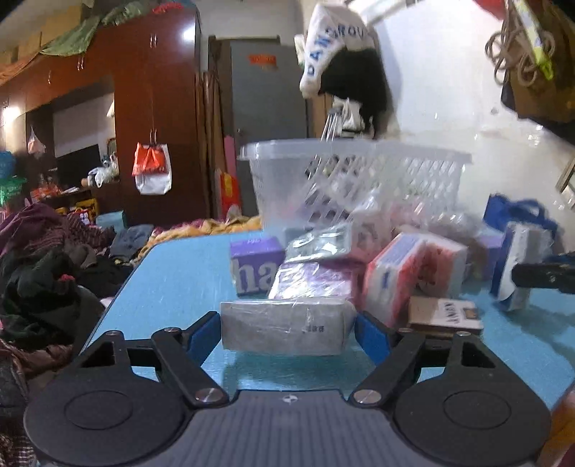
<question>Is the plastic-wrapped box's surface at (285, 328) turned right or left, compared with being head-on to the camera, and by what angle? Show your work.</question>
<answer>Normal (right, down, forward): [-0.18, -0.11, -0.98]
Result: 11 degrees left</answer>
